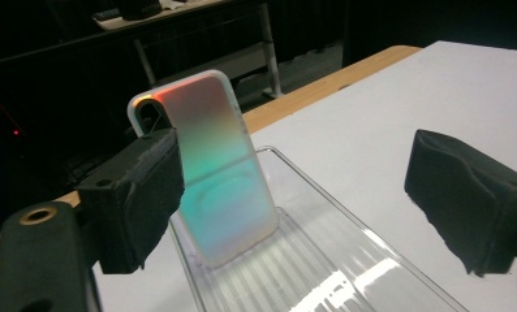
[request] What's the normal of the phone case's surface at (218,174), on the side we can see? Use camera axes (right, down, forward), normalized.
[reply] x=0.38, y=0.20, z=-0.90
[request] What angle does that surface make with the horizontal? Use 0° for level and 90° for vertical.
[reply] 73 degrees.
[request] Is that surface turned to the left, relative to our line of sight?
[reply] No.
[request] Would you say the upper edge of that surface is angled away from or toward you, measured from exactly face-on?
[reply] Toward me.
